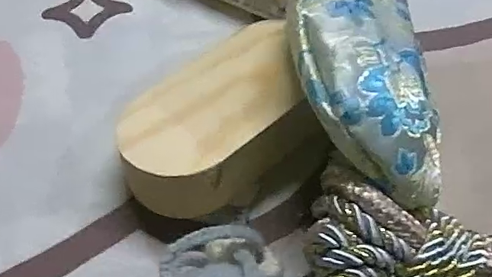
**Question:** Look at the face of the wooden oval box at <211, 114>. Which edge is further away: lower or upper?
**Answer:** upper

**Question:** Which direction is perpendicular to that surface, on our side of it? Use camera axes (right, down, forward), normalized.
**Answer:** (-0.05, -0.59, -0.81)

